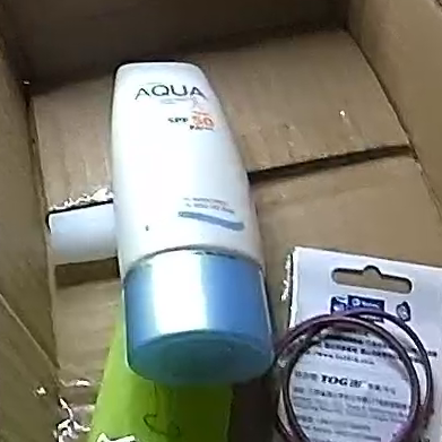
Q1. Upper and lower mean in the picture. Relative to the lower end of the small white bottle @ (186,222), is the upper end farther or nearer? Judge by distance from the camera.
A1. farther

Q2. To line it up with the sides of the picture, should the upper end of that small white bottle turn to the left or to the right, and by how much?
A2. turn it right by 9°

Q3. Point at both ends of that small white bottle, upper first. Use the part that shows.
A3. (155,59) and (204,386)

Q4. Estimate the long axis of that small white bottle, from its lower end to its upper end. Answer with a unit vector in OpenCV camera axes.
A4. [-0.14, -0.72, 0.68]

